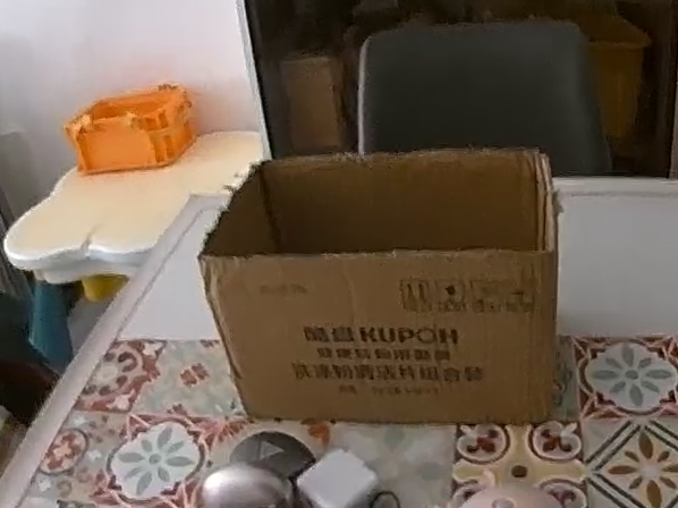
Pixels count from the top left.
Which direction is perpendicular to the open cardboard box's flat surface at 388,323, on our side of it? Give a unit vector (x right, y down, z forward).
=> [-0.19, 0.56, -0.81]
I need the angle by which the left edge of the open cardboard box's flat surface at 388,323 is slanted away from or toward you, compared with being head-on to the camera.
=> Away by 10°
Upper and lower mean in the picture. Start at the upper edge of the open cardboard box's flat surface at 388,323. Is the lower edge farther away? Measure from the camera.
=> Yes
